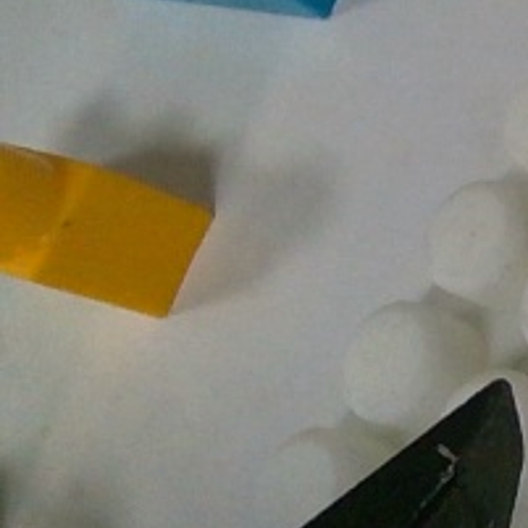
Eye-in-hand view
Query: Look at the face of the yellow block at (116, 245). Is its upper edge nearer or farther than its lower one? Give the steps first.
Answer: Normal (right, down, forward): x=0.68, y=0.28, z=-0.68
Result: Nearer.
